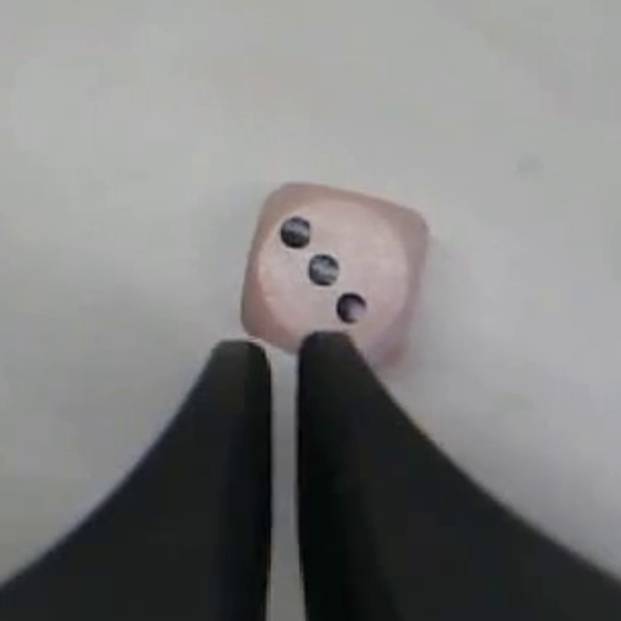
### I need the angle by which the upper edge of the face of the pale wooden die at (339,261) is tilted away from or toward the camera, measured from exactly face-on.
13° away

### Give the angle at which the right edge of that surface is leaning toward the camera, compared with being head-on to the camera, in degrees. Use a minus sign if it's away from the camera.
3

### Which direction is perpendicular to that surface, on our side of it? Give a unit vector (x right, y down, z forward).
(-0.07, -0.18, -0.98)

